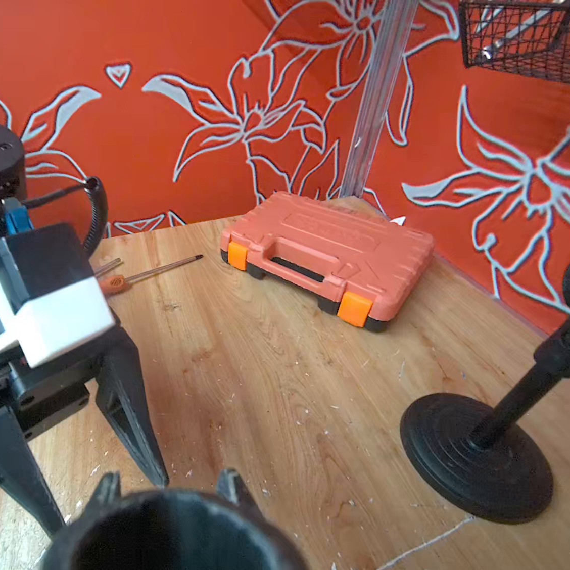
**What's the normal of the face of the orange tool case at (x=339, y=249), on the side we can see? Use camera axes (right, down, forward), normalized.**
[0.12, -0.78, -0.61]

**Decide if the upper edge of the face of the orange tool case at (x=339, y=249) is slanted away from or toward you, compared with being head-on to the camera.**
away

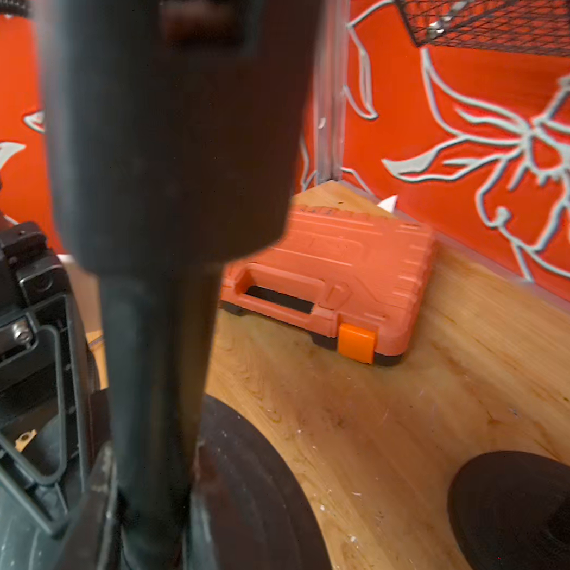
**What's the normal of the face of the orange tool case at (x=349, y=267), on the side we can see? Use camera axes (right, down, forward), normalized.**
[-0.05, -0.73, -0.69]

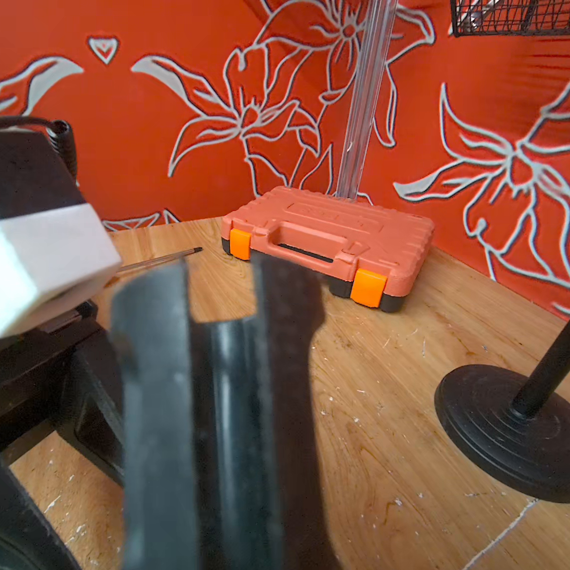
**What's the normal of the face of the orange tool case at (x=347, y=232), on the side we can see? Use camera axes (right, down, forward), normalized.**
[0.08, -0.84, -0.54]

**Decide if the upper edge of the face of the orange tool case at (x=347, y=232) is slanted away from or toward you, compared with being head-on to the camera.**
away

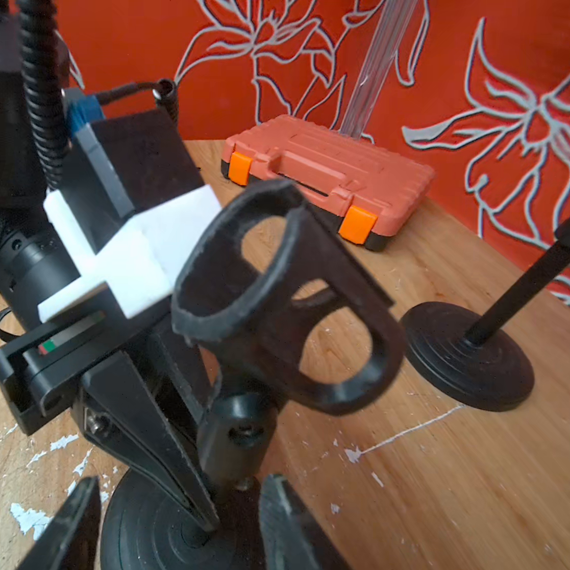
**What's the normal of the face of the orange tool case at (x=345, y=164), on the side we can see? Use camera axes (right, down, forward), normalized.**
[0.26, -0.73, -0.63]

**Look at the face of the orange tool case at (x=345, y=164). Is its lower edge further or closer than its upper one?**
closer

